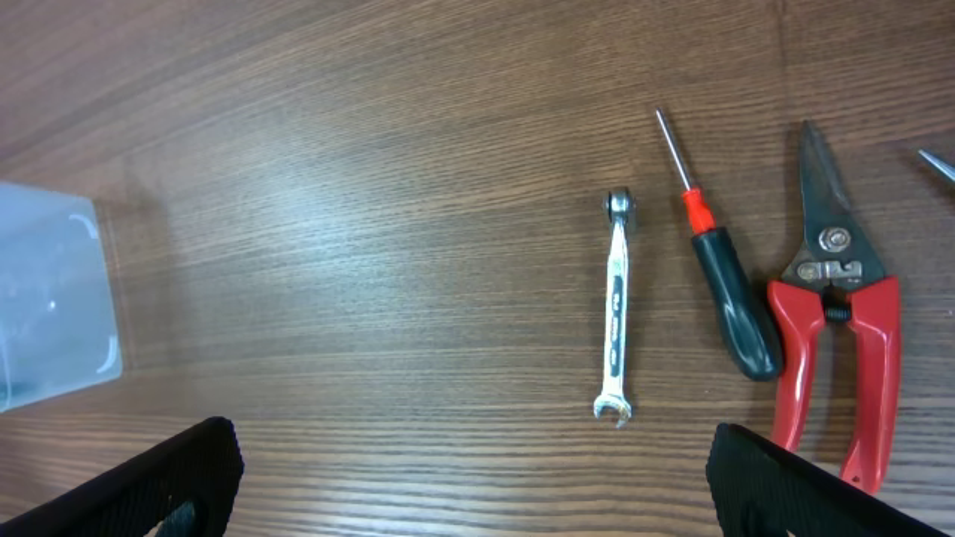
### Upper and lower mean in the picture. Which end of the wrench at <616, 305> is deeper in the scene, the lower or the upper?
Lower.

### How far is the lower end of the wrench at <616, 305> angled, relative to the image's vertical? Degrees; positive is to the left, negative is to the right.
2

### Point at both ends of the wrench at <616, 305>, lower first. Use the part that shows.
<611, 426> and <621, 188>

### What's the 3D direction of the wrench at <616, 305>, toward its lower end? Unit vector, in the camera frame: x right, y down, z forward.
x=0.03, y=0.97, z=0.24

